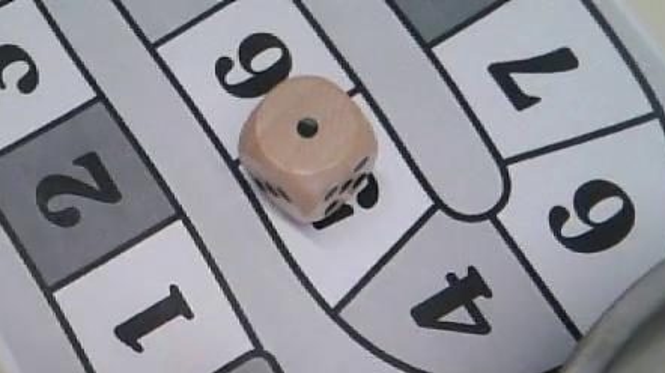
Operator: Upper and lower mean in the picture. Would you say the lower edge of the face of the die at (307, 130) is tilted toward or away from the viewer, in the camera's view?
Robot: toward
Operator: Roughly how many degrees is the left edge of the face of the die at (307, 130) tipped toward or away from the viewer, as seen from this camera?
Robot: away by 2°
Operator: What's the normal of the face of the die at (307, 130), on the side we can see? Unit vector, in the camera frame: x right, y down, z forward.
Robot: x=0.00, y=-0.35, z=-0.94
